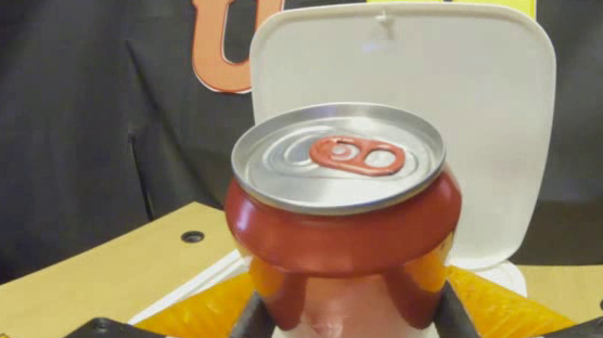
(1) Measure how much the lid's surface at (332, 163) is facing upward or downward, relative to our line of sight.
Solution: upward by 49 degrees
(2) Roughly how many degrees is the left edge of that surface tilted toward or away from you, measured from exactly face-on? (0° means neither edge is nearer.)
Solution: away from me by 9 degrees
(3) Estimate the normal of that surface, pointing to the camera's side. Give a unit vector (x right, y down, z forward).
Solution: (-0.16, -0.74, -0.65)
